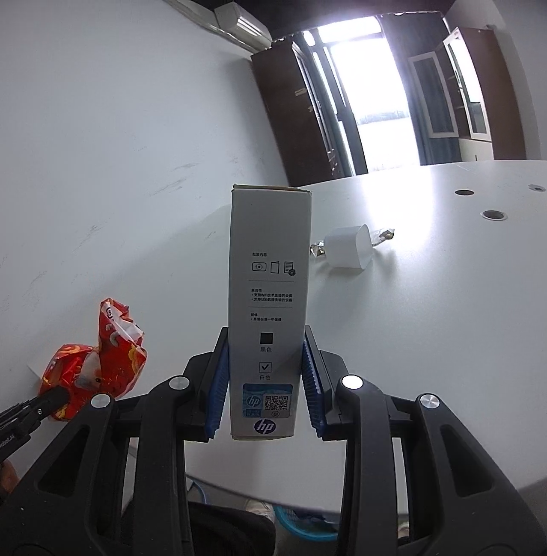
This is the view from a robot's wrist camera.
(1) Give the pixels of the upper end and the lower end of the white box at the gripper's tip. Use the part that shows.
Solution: 273,186 and 260,440
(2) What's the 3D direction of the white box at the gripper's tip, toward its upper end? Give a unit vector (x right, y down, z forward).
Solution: x=0.05, y=-0.99, z=-0.13
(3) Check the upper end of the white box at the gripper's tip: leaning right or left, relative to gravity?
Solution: right
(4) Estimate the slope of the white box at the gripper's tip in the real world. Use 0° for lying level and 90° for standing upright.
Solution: 62 degrees
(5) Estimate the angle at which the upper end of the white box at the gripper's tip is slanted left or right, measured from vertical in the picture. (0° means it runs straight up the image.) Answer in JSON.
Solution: {"direction": "right", "degrees": 3}
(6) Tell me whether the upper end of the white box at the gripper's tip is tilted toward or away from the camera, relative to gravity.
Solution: away
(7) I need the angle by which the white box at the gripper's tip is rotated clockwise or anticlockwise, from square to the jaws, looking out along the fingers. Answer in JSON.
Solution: {"direction": "clockwise", "degrees": 2}
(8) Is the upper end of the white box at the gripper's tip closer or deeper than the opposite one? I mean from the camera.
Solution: closer
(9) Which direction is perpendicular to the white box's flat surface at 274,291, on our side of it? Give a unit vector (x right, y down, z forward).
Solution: x=0.07, y=0.14, z=-0.99
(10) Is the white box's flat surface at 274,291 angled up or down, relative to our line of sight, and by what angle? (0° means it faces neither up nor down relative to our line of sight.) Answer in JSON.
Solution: {"direction": "down", "degrees": 11}
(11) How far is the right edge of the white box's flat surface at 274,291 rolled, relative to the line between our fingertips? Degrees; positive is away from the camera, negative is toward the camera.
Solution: 2
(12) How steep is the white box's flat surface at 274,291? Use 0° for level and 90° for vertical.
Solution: 72 degrees
